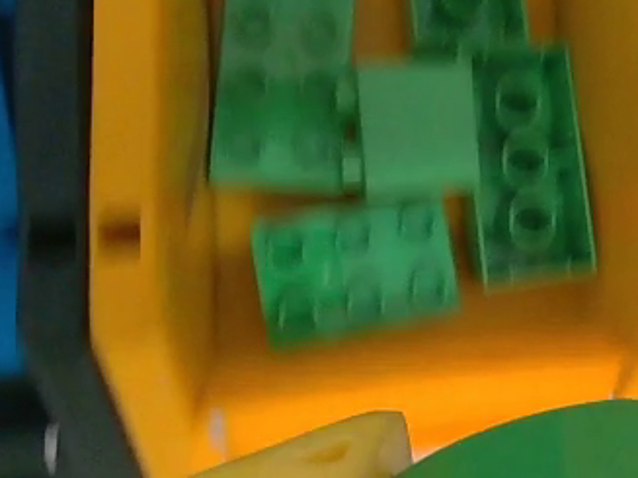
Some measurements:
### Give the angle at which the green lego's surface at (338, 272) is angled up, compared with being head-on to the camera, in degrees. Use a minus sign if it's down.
-2

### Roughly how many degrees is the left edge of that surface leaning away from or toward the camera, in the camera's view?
3° toward the camera

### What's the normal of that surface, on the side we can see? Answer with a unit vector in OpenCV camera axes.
(0.03, 0.00, -1.00)

